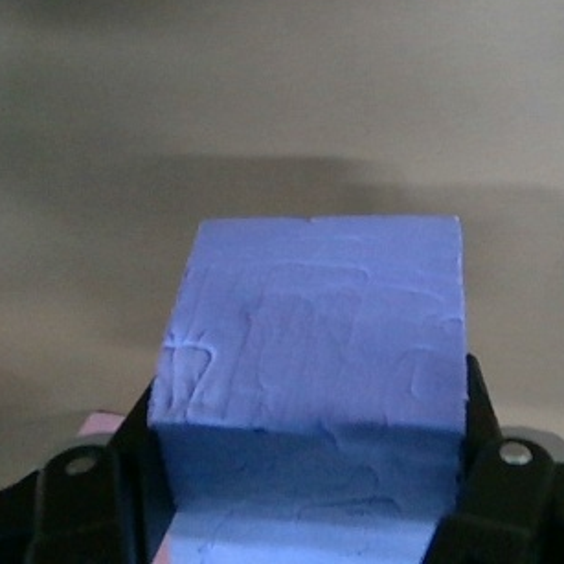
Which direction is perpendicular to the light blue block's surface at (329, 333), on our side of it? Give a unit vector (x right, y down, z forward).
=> (-0.11, -0.68, -0.73)
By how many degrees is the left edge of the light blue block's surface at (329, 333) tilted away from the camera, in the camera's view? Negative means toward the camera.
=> 5
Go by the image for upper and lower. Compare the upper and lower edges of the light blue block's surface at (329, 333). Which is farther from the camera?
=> upper
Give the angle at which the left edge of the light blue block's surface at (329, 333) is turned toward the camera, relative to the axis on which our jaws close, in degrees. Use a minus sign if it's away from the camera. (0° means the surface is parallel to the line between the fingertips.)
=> -1
